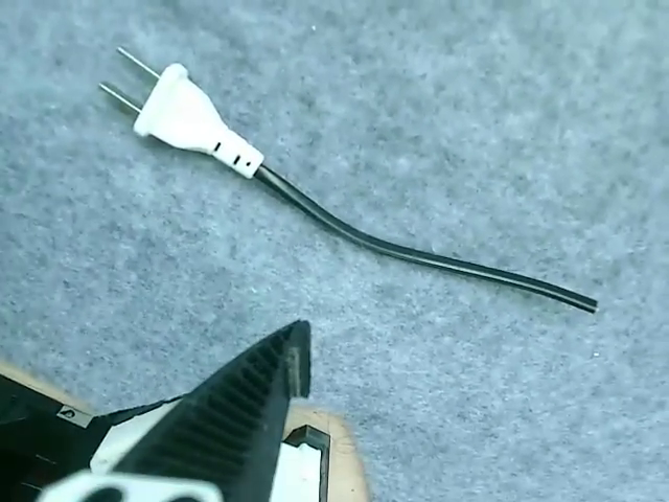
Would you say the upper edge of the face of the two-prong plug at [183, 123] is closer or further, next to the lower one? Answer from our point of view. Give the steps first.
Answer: Normal (right, down, forward): x=0.11, y=0.45, z=-0.89
Result: Closer
